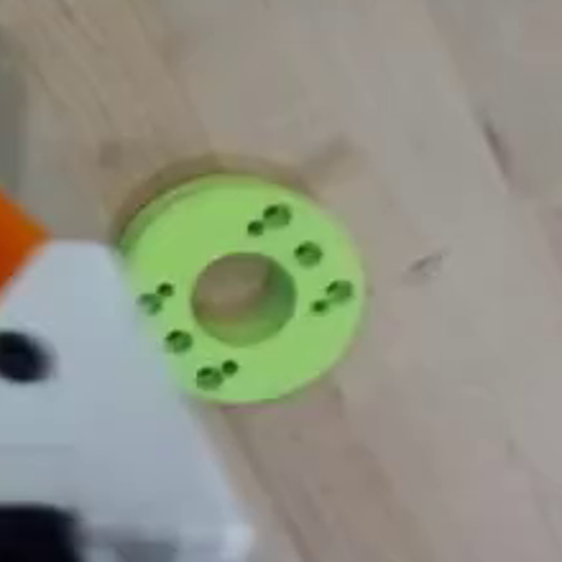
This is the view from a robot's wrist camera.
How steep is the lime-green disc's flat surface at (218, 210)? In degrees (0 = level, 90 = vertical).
2°

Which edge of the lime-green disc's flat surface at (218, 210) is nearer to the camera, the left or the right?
left

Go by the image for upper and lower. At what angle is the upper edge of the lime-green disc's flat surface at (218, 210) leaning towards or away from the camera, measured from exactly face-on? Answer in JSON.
{"direction": "towards", "degrees": 20}

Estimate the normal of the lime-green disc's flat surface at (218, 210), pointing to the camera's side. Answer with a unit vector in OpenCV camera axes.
[0.35, 0.39, -0.85]

